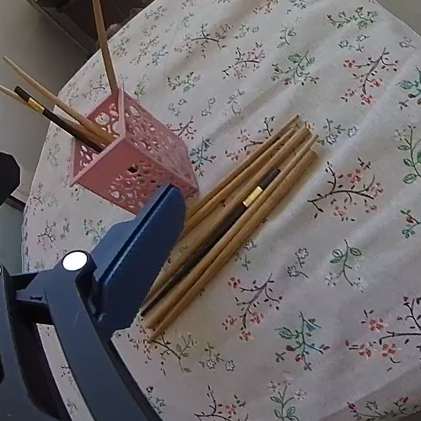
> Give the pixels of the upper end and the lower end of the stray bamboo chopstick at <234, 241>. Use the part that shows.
<319, 139> and <149, 338>
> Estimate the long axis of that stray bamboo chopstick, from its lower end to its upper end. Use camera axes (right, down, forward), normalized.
[0.63, -0.75, -0.22]
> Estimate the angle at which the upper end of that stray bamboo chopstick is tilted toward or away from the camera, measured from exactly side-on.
16° toward the camera
